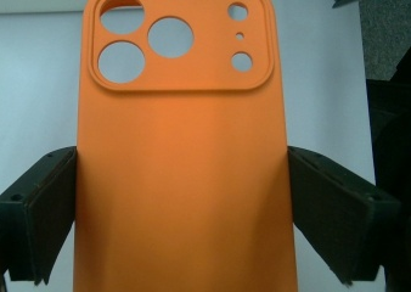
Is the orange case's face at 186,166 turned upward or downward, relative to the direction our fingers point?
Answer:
Up.
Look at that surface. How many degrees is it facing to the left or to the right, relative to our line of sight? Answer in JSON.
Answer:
{"direction": "right", "degrees": 7}
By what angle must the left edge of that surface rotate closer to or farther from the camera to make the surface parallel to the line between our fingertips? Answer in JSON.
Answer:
{"turn": "none", "degrees": 0}
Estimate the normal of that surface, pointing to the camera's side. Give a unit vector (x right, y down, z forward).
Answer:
[0.19, -0.13, -0.97]
